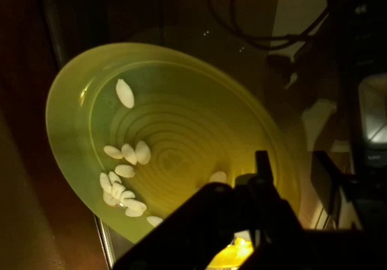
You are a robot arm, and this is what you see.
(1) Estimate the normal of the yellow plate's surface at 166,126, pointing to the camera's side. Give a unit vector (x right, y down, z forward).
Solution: x=-0.36, y=0.48, z=-0.80
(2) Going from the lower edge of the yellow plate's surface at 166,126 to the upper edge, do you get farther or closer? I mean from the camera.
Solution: closer
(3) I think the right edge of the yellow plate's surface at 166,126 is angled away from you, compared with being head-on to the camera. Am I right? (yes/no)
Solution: no
